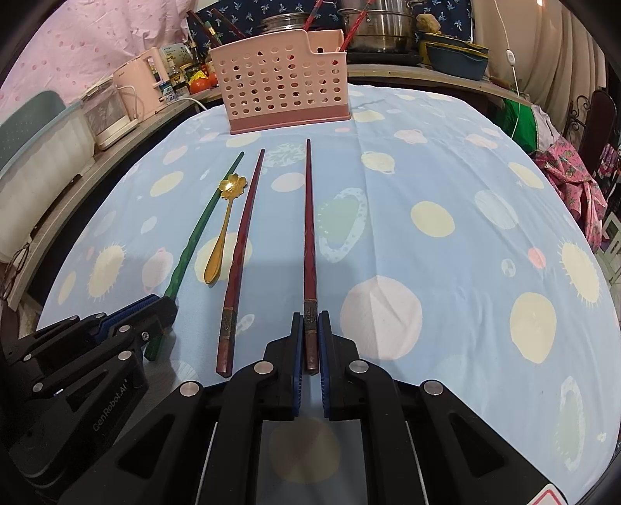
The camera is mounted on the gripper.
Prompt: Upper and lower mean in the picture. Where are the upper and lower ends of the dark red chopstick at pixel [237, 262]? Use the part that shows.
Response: [263, 149] and [223, 377]

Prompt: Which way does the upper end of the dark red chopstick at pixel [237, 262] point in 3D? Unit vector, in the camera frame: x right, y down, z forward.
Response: (-0.04, -0.77, 0.64)

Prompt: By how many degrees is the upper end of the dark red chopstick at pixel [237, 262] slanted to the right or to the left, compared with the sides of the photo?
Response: Right by 10 degrees

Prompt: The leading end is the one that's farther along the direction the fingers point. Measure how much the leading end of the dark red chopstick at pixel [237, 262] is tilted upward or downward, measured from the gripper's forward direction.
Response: Up by 38 degrees

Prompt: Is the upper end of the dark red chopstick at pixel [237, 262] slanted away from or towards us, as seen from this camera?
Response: Away

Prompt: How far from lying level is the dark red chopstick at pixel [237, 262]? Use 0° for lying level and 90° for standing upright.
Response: 0 degrees

